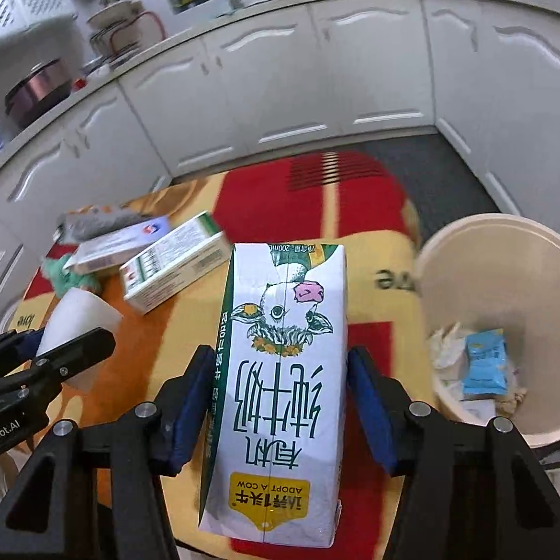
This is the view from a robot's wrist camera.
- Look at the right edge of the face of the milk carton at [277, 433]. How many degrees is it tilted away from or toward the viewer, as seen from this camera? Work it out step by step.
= Normal (right, down, forward): x=-0.13, y=-0.39, z=-0.91
Result: 8° toward
